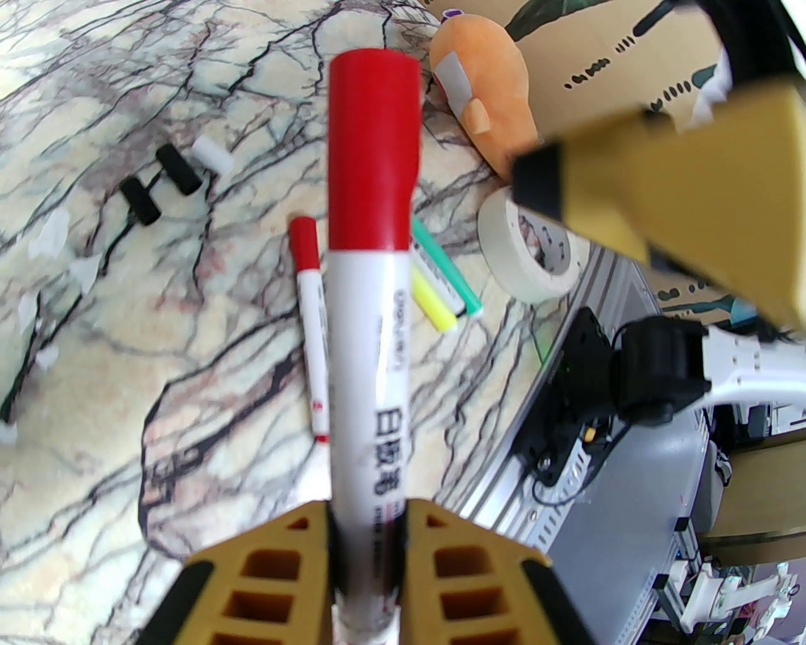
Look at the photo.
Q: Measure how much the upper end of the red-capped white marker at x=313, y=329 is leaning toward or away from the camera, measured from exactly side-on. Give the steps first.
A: Ends: upper x=305, y=215; lower x=323, y=442
Axis, lower to upper (right, down, forward): (-0.10, -0.99, 0.11)
Result: 7 degrees away from the camera
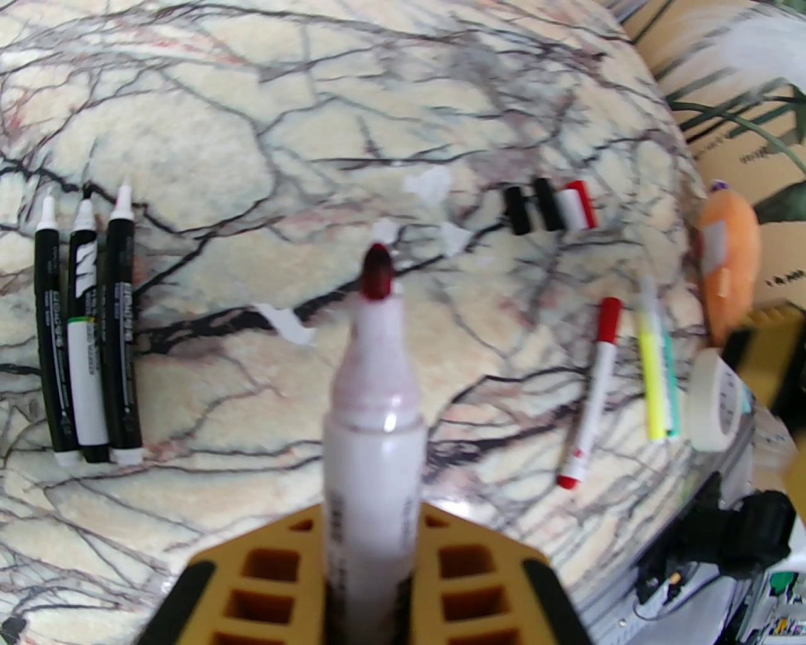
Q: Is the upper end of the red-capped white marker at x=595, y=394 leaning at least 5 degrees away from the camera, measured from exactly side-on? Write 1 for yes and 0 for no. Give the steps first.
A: Ends: upper x=613, y=297; lower x=569, y=489
Axis, lower to upper (right, down, forward): (0.35, -0.88, 0.32)
Result: 1
